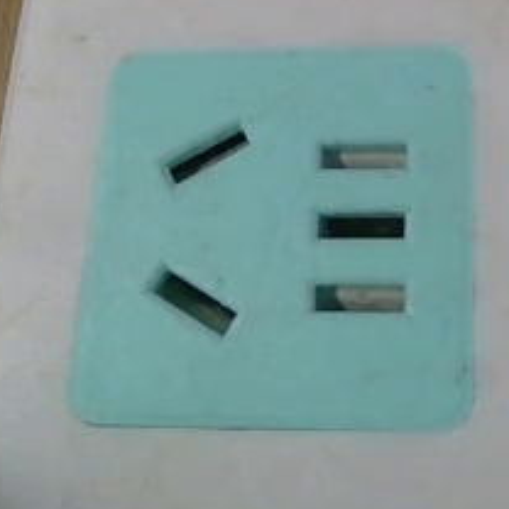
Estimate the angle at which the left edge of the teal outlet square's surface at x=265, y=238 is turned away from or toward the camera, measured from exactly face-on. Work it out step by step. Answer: Normal (right, down, forward): [-0.21, -0.21, -0.95]
Result: away from the camera by 12°
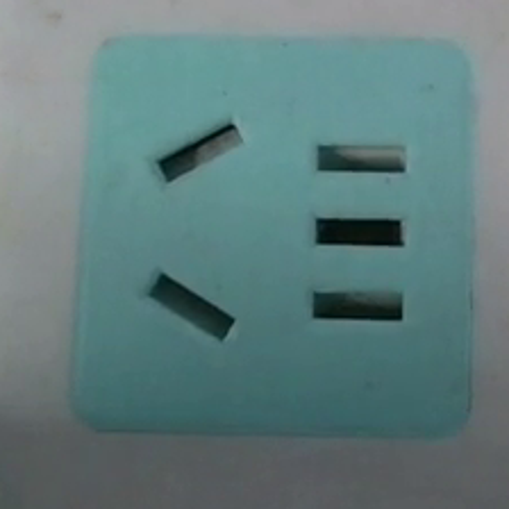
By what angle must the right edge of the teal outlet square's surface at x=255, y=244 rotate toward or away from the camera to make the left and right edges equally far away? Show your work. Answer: Normal (right, down, forward): [-0.16, 0.04, -0.99]
Result: turn it away from the camera by 9°
